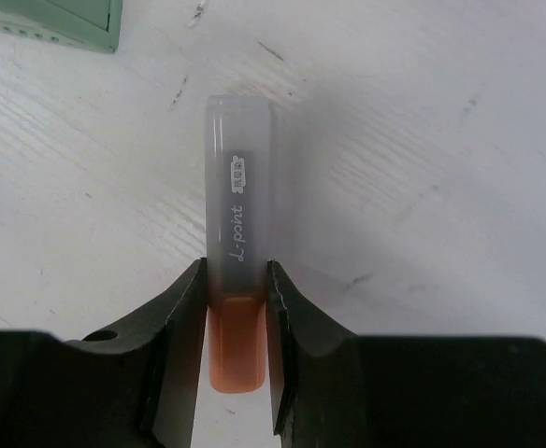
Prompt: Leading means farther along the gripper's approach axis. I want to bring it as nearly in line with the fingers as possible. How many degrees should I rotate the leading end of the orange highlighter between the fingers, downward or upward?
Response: turn it down by 51 degrees

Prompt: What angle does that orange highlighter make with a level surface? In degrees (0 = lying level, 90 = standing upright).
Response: 3 degrees

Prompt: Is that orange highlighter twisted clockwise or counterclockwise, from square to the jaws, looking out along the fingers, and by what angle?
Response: CCW by 1 degree

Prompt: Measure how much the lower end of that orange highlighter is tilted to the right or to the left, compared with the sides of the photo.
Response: right by 1 degree

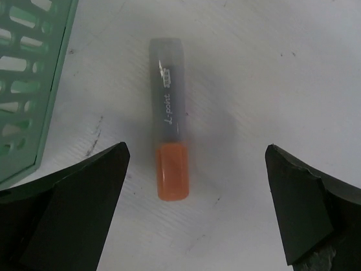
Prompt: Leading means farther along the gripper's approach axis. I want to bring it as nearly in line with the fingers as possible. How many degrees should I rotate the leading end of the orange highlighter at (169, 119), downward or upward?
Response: turn it down by 40 degrees

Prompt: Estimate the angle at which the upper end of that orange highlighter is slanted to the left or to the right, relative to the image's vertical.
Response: left by 3 degrees

